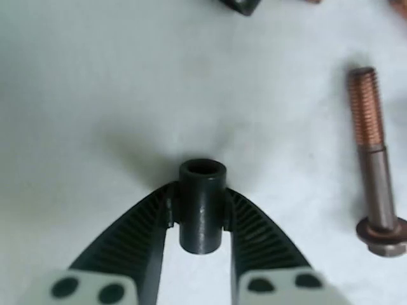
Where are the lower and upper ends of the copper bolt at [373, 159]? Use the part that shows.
[386, 256] and [360, 67]
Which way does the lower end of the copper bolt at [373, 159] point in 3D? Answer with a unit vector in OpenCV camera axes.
[0.31, 0.90, 0.31]
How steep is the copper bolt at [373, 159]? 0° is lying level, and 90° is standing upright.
3 deg
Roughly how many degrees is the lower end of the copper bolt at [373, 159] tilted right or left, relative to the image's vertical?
Right by 8 deg
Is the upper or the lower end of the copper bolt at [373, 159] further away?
Lower
